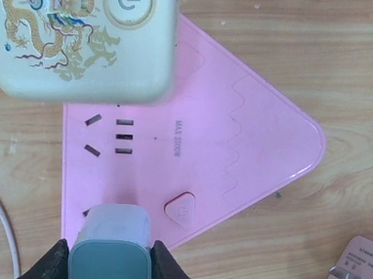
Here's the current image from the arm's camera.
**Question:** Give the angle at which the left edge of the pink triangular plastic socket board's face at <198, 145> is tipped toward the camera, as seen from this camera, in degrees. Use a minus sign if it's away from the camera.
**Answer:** 5

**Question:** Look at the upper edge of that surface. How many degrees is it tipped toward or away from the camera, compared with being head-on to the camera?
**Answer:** Toward by 4 degrees

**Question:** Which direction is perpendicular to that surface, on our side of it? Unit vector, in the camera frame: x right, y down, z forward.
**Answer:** x=0.05, y=0.05, z=-1.00

